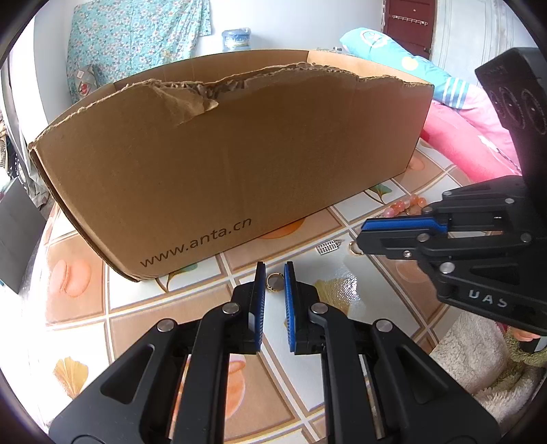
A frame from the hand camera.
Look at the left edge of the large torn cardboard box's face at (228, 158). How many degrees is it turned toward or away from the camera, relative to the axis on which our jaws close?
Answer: 29 degrees toward the camera
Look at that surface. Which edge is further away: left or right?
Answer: the right edge
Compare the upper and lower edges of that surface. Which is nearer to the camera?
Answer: the upper edge
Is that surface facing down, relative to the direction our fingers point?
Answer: yes
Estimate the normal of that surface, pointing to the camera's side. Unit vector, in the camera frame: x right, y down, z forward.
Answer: x=0.48, y=0.69, z=-0.54
